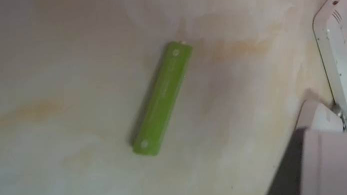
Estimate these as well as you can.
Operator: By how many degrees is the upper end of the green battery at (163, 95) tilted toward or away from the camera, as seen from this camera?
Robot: 5 deg toward the camera
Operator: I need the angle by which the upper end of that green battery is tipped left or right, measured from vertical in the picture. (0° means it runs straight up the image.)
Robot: 18 deg right
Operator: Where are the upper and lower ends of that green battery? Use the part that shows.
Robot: (181, 42) and (144, 154)
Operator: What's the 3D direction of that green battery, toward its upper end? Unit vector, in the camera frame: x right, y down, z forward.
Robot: (0.25, -0.96, -0.09)
